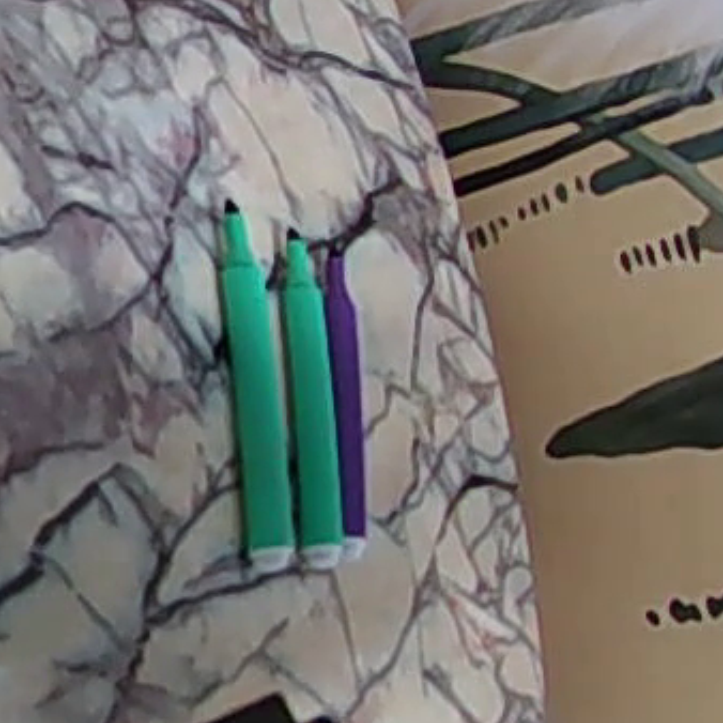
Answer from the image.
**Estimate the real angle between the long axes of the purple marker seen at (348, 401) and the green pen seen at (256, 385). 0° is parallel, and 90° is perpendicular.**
9°.

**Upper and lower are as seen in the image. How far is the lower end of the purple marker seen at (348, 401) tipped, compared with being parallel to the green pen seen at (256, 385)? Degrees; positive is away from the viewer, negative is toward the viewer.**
-9

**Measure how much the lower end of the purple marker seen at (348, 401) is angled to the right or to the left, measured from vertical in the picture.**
To the right by 4°.

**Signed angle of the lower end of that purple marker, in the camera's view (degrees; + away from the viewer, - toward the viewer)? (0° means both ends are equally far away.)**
-23

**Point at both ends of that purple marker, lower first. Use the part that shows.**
(356, 557) and (332, 245)

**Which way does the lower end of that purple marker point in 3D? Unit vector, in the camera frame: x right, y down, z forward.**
x=0.09, y=0.91, z=-0.40

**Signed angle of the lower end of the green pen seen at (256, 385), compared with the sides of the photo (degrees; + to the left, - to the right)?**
-6

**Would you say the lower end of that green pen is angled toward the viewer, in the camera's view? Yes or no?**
Yes.

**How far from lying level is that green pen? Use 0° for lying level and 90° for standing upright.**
1°.

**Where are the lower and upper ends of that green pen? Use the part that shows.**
(271, 568) and (232, 203)

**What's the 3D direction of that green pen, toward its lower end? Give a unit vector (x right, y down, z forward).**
x=0.13, y=0.96, z=-0.25

